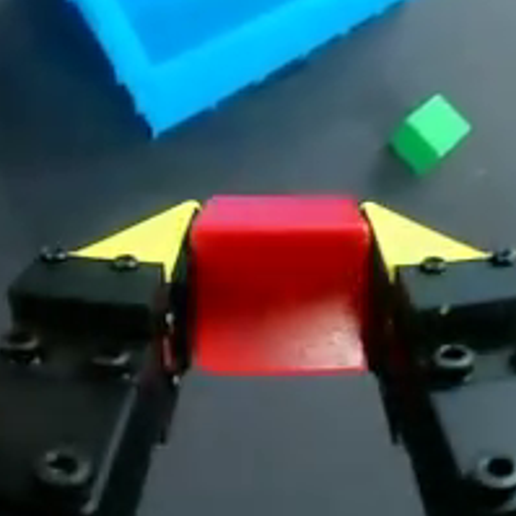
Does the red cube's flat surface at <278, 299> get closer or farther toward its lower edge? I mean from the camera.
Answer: farther
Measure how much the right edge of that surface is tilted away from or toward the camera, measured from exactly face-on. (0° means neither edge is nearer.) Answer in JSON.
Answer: {"direction": "away", "degrees": 2}
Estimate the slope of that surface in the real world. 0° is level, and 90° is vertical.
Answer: 27 degrees
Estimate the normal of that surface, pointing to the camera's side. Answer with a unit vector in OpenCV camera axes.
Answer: (0.00, 0.21, -0.98)
